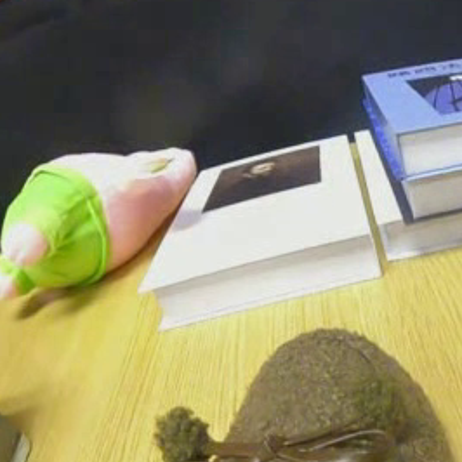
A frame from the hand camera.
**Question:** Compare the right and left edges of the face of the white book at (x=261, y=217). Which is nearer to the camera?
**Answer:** the right edge

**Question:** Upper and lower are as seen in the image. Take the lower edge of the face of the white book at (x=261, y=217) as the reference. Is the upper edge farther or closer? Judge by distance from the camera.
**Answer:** farther

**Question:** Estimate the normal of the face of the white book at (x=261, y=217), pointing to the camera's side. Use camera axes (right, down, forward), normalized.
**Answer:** (-0.33, -0.86, -0.39)

